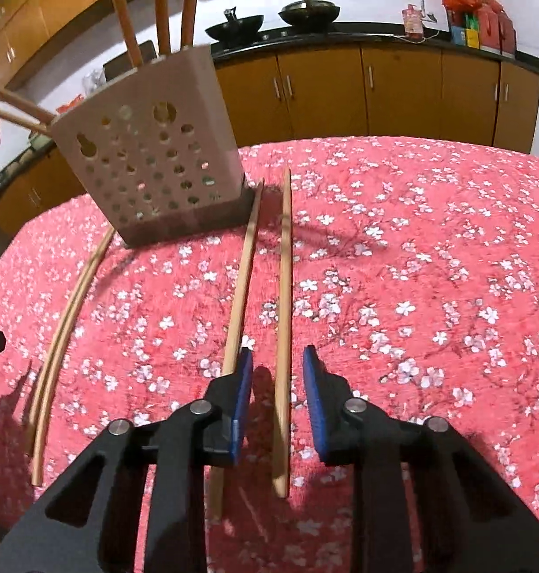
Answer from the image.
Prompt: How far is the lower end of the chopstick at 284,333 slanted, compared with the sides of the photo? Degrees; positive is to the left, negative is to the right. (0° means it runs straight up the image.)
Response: 2

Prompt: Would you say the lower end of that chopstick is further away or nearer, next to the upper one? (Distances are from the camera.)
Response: nearer

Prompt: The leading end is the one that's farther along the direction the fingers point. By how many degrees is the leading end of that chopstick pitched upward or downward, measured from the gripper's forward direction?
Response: 37 degrees up

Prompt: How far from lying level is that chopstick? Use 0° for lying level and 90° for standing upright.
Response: 0 degrees

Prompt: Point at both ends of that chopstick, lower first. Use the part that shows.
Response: 279,497 and 288,167

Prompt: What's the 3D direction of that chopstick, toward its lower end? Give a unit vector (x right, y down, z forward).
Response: (-0.06, 0.79, -0.62)

